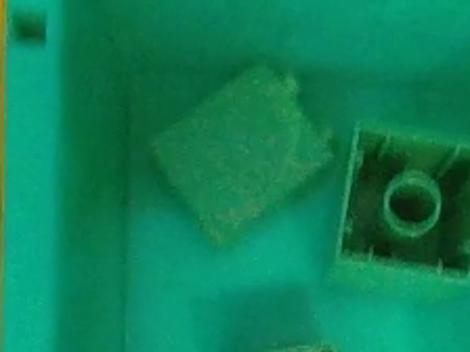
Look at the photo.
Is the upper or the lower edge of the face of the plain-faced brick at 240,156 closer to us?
lower
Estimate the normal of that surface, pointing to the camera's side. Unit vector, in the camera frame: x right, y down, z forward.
x=-0.03, y=-0.29, z=-0.96
